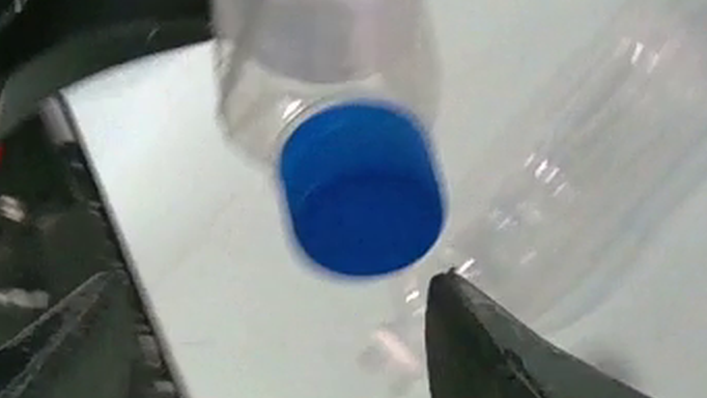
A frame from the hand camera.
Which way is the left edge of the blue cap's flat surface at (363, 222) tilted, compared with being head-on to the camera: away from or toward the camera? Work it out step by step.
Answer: Normal (right, down, forward): [0.14, 0.46, -0.88]
Result: Toward the camera
